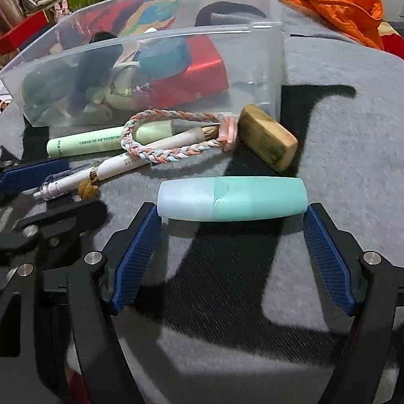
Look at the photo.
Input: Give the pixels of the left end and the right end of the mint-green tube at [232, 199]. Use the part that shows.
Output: [156, 199] and [307, 196]
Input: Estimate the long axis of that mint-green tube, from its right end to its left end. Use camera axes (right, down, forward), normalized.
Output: x=-0.99, y=0.00, z=0.13
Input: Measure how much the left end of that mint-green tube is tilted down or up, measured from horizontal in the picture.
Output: 1 degree down
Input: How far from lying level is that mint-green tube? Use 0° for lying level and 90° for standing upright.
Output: 4 degrees
